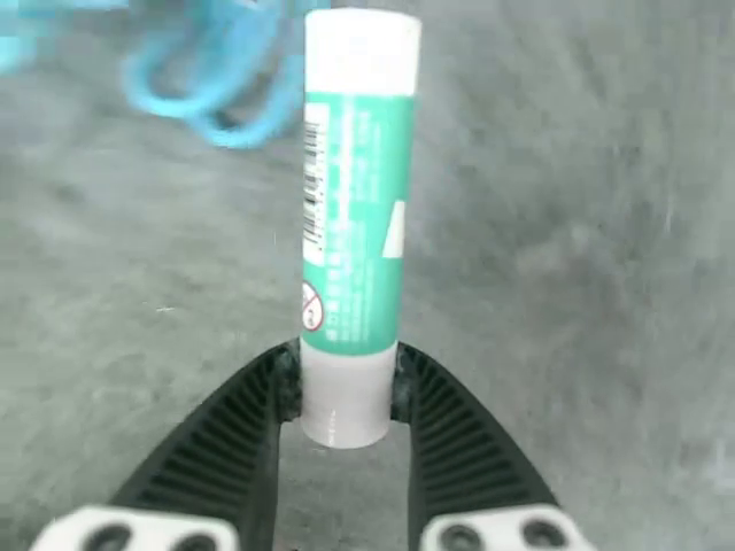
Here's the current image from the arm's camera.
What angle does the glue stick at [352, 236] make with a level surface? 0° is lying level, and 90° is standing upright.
8°

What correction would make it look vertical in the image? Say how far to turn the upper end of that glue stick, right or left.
turn it 3° left

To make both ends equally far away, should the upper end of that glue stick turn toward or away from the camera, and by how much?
turn it 17° away from the camera

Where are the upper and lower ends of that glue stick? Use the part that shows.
[362, 9] and [342, 448]

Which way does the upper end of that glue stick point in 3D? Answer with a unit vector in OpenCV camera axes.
x=0.05, y=-0.95, z=-0.32

